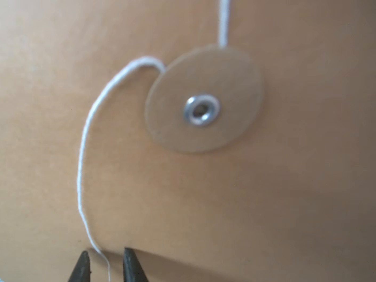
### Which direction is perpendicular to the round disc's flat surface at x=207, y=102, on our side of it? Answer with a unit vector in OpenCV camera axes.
[0.17, 0.44, -0.88]

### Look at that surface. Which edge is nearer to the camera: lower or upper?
The upper edge

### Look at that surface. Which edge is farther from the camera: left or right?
The right edge

